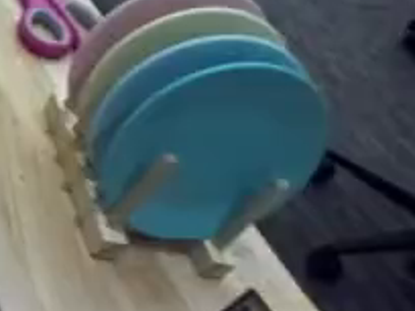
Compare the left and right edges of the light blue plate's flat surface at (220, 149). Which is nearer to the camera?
Left.
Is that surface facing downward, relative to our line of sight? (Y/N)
Y
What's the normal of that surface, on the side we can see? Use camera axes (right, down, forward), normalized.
[0.37, 0.54, -0.76]
